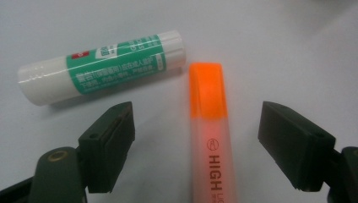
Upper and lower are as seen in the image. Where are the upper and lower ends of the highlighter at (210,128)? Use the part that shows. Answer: (205,61) and (214,202)
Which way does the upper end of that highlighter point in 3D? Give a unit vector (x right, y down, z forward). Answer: x=-0.02, y=-0.96, z=0.27
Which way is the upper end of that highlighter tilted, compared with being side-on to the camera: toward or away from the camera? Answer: away
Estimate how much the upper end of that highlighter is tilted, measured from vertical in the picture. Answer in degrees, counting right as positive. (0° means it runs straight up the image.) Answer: -4
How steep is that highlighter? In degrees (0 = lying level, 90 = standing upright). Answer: 2 degrees
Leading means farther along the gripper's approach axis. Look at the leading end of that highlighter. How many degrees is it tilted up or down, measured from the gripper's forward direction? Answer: up by 57 degrees
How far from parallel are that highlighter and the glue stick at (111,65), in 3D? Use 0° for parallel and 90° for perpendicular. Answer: 70 degrees
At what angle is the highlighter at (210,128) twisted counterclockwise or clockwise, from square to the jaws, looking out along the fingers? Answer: counterclockwise by 1 degree
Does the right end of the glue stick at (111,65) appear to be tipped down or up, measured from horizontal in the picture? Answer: up
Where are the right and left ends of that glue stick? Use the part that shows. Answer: (183,43) and (22,92)
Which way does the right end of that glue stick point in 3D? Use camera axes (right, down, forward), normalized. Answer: x=0.93, y=-0.32, z=0.16
